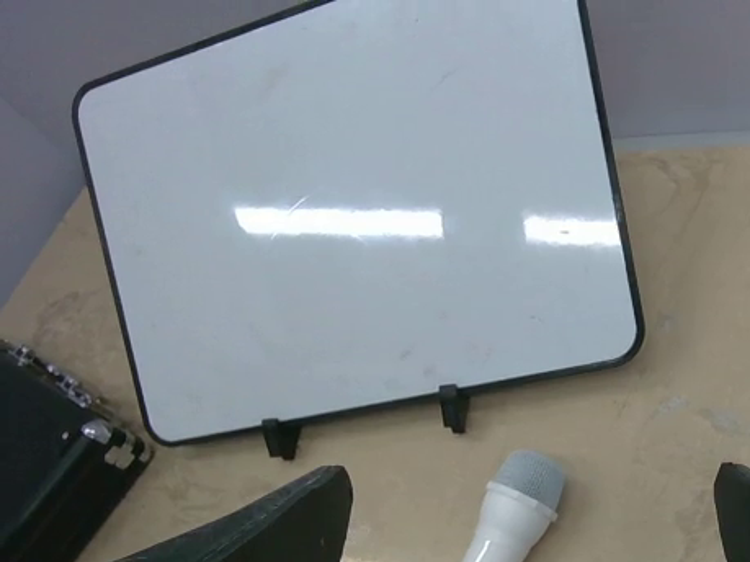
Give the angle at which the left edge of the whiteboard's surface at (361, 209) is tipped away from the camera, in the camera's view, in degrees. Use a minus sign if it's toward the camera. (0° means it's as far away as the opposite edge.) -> 28
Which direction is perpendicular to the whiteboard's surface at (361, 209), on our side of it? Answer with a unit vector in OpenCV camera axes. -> (-0.45, -0.05, -0.89)
